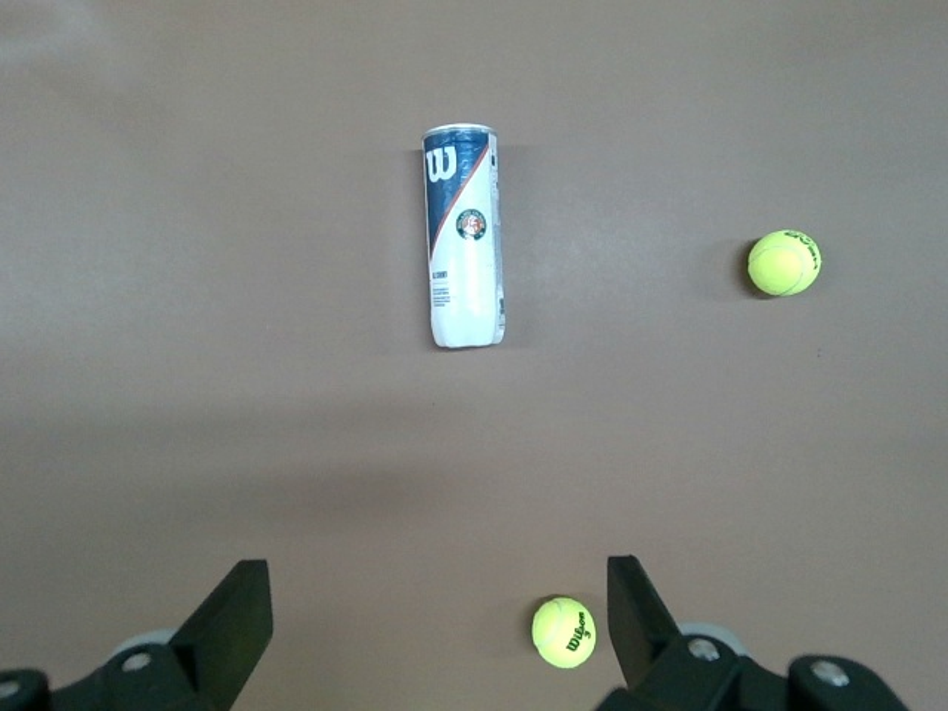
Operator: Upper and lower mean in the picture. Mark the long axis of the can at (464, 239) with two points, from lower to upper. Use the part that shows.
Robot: (469, 346) and (460, 124)
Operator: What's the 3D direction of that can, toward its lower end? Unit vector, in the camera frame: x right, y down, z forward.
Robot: x=0.04, y=1.00, z=0.07
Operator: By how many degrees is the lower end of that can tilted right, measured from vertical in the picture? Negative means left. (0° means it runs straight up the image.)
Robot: 2
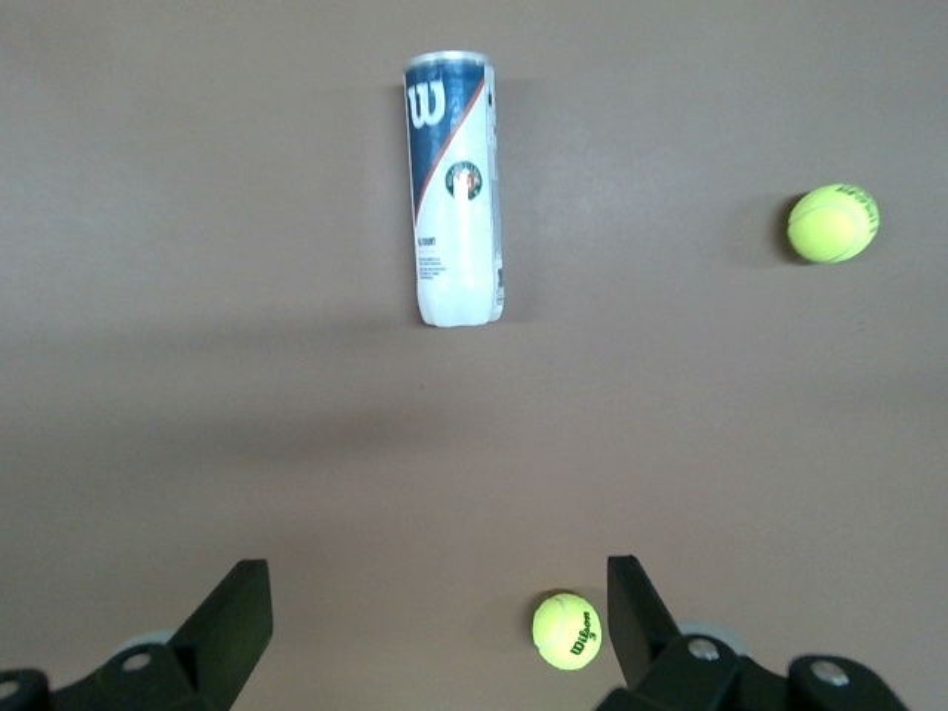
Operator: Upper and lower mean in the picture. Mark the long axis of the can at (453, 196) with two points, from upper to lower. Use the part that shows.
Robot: (447, 51) and (459, 326)
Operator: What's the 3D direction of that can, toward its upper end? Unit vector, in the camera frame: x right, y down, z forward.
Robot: x=-0.04, y=-0.98, z=-0.18
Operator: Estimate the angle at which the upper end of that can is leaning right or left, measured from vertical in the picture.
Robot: Left by 3 degrees
